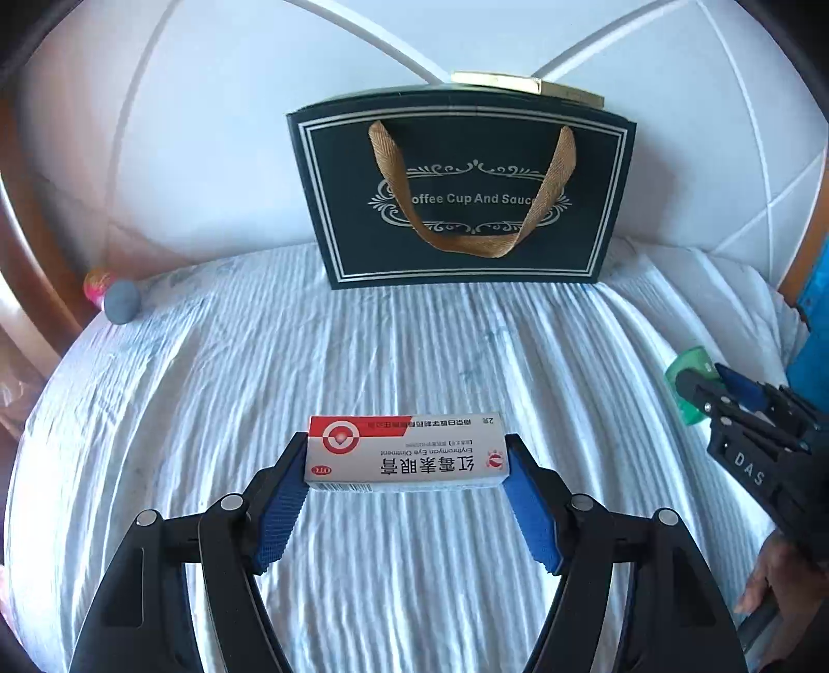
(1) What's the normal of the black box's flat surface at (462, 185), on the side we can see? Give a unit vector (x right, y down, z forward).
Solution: x=-0.01, y=0.75, z=-0.66
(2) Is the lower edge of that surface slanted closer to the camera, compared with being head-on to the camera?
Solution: No.
